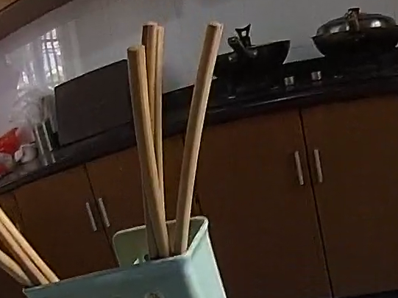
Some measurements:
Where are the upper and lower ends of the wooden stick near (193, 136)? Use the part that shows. (216, 22) and (180, 253)
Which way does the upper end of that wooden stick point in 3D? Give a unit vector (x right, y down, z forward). x=0.12, y=-0.93, z=-0.35
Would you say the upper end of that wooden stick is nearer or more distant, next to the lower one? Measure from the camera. nearer
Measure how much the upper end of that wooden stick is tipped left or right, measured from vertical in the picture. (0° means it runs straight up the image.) right by 9°
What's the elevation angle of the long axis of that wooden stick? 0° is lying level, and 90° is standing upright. 66°
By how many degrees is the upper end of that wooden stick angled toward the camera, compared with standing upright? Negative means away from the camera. 14
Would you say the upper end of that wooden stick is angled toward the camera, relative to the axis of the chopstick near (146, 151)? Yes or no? no
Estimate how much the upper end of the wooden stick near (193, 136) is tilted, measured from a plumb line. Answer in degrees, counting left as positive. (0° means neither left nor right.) -20
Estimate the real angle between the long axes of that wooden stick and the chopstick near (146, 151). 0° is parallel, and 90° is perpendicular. 15°
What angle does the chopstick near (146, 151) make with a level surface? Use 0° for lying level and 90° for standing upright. 64°
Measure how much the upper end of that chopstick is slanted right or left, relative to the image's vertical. left by 7°
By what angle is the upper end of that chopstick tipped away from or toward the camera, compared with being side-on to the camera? toward the camera by 33°
